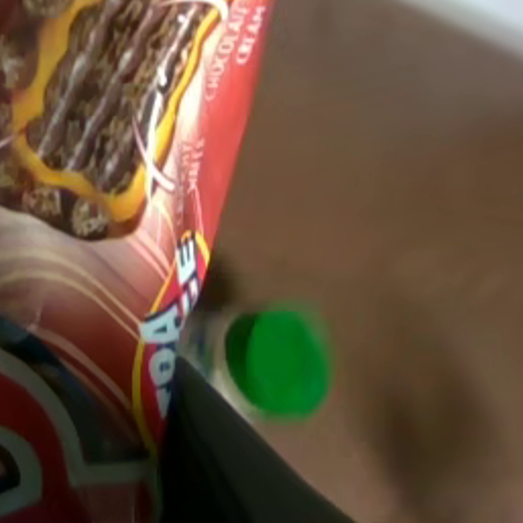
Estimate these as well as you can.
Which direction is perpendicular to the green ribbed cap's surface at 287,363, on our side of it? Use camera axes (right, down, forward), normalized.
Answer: x=0.69, y=-0.18, z=-0.70
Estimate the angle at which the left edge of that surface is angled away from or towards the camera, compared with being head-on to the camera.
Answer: towards the camera by 46°
